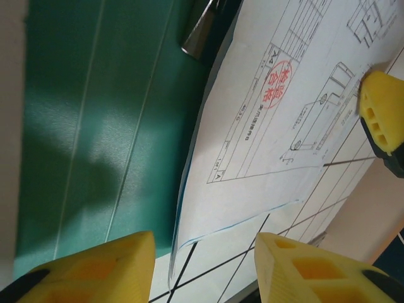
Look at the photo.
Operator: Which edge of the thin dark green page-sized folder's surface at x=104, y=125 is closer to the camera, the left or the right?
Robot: left
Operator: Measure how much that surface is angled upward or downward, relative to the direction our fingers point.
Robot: down by 14 deg
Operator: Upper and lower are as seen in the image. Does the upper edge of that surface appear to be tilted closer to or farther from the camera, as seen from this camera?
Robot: closer
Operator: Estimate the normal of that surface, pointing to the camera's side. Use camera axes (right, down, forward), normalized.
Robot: [0.64, 0.50, -0.59]
